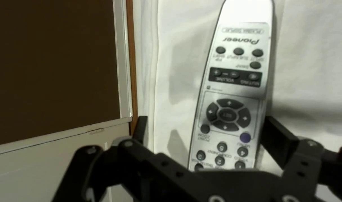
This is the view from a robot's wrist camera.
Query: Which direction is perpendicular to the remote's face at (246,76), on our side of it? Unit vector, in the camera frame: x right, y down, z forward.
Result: (-0.38, 0.00, -0.93)
